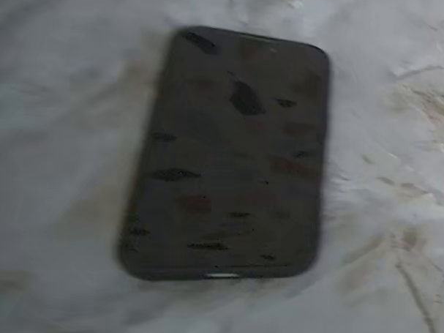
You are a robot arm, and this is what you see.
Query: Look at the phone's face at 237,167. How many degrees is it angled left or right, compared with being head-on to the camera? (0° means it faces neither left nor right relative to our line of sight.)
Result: left by 6°
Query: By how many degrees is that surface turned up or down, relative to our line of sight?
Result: up by 34°
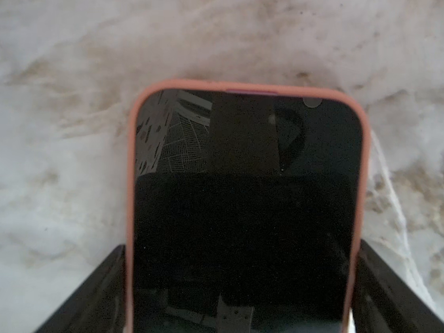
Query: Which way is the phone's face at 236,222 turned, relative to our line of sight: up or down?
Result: down
